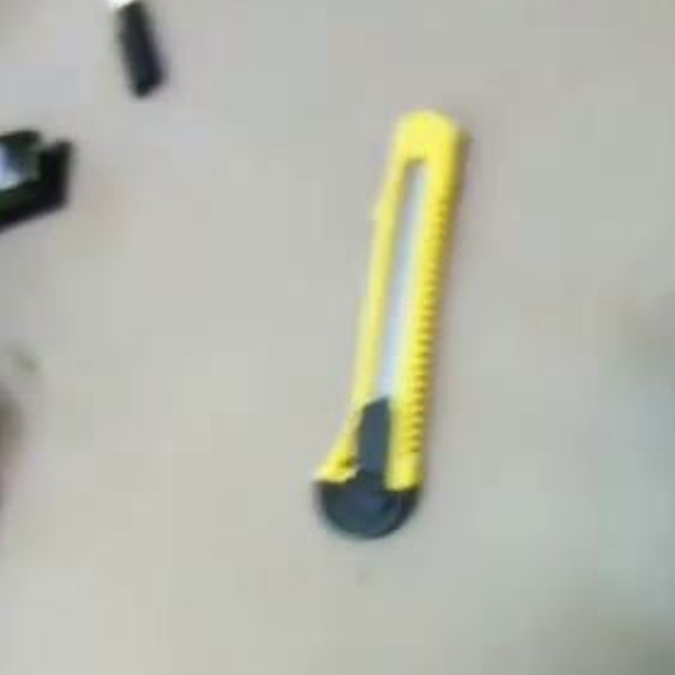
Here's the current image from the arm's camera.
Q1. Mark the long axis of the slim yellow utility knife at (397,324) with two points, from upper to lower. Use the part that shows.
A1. (436,112) and (368,537)

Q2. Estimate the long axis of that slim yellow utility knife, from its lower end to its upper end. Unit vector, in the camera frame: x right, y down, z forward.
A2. x=0.15, y=-0.98, z=0.15

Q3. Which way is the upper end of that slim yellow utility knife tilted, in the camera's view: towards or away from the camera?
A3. Away

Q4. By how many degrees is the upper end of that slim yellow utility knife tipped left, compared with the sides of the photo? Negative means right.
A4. -9

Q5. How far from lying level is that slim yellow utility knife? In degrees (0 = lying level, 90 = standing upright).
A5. 3 deg

